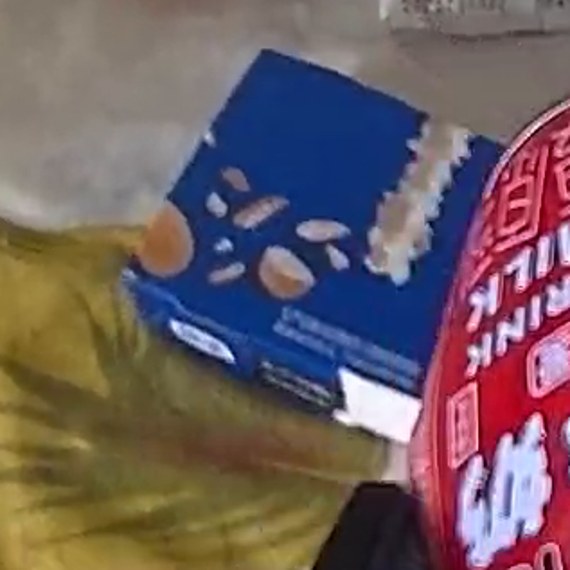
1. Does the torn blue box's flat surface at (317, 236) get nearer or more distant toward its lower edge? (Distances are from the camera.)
Nearer
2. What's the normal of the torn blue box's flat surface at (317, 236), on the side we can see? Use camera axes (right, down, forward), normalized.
x=-0.05, y=-0.44, z=-0.89
